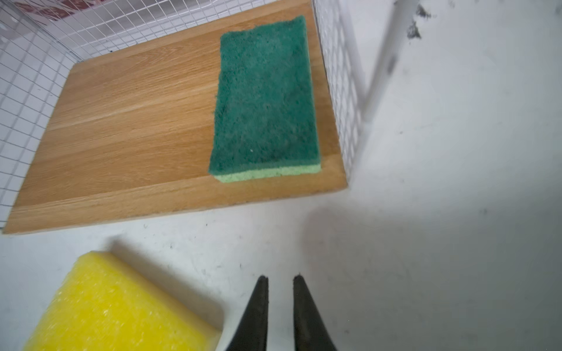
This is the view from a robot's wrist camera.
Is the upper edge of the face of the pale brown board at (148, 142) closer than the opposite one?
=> no
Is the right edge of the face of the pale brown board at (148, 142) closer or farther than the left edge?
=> closer
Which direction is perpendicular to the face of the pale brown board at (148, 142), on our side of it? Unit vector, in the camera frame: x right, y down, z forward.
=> (-0.20, -0.34, -0.92)
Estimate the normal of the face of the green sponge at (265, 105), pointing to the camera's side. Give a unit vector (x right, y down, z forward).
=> (-0.21, -0.33, -0.92)
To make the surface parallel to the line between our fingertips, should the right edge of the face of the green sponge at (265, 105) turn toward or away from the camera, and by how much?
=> turn it 13° away from the camera
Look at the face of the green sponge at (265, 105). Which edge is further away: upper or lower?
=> upper
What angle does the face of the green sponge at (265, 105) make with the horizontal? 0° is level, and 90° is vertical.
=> 0°
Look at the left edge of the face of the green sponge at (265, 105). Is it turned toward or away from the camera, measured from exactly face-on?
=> away
